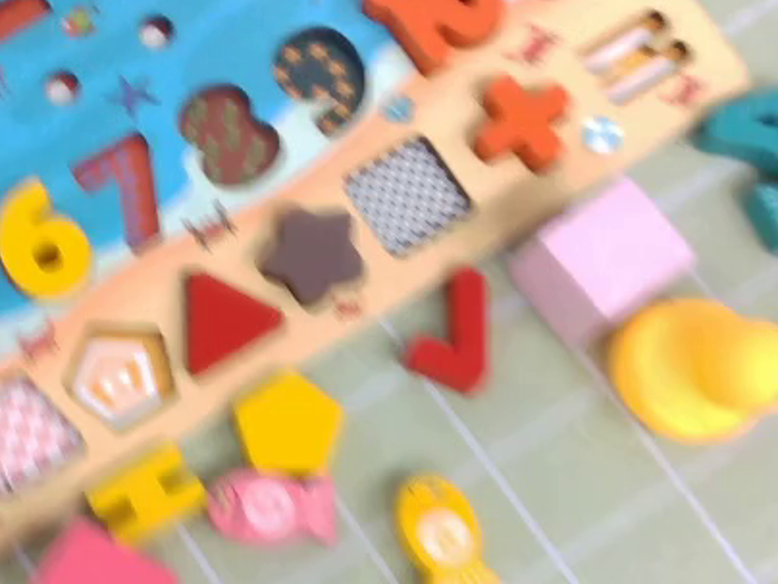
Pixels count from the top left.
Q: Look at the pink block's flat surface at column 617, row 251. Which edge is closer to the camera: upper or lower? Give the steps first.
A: Normal (right, down, forward): (0.08, -0.30, -0.95)
Result: Lower
